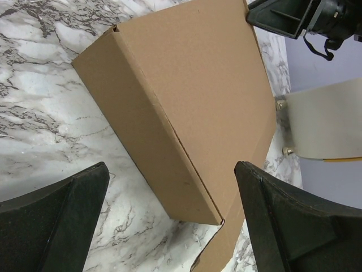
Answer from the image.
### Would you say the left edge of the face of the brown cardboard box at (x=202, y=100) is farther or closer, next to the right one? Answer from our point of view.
Closer.

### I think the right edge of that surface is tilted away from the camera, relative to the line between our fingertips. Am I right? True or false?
True.

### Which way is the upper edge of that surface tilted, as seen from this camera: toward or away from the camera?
Away.

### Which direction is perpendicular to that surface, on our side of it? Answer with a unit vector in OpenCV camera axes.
(0.76, -0.13, -0.64)

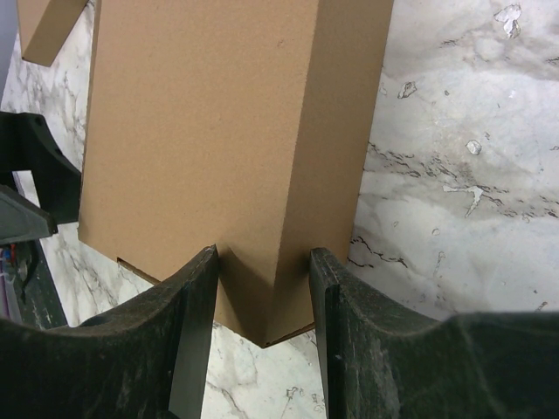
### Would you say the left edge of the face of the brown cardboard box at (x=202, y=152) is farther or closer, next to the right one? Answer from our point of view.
Farther.

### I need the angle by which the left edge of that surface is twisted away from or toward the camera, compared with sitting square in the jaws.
Away by 39 deg.

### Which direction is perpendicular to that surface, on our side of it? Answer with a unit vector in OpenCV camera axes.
(-0.61, -0.02, -0.79)

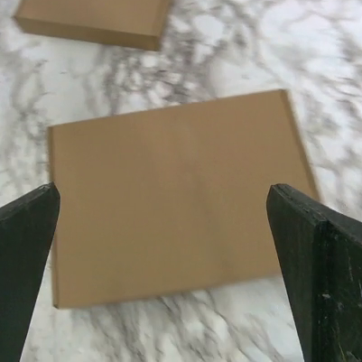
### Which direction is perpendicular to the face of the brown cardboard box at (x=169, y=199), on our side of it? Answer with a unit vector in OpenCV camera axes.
(-0.03, -0.29, -0.96)

